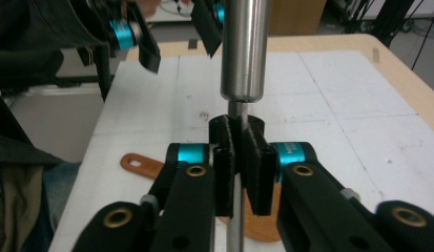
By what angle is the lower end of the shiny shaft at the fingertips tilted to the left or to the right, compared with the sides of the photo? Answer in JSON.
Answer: {"direction": "left", "degrees": 3}
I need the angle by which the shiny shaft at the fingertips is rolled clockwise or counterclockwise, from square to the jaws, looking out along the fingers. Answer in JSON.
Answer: {"direction": "CW", "degrees": 1}
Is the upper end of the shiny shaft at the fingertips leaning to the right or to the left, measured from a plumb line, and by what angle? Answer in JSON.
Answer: {"direction": "left", "degrees": 3}
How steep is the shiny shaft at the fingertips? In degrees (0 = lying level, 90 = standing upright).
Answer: 59 degrees.
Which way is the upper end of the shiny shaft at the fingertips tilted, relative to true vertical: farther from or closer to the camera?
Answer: Farther.
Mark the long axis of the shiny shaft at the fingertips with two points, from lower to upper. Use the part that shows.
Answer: 241,101 and 247,0
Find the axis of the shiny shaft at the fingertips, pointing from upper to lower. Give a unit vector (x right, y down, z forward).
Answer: x=-0.02, y=0.95, z=0.30
